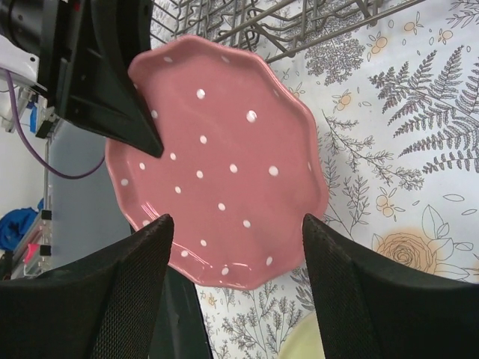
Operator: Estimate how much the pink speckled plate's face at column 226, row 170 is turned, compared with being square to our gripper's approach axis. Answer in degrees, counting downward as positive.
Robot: -31
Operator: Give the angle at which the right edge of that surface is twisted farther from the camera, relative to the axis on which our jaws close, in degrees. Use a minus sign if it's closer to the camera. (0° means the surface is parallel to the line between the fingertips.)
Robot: -27
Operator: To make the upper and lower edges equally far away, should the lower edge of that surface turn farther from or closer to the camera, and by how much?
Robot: turn it 17° closer to the camera
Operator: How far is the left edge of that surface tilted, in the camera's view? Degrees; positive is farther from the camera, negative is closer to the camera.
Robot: 31
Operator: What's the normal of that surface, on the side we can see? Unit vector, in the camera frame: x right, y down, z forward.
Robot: [-0.46, 0.28, -0.84]
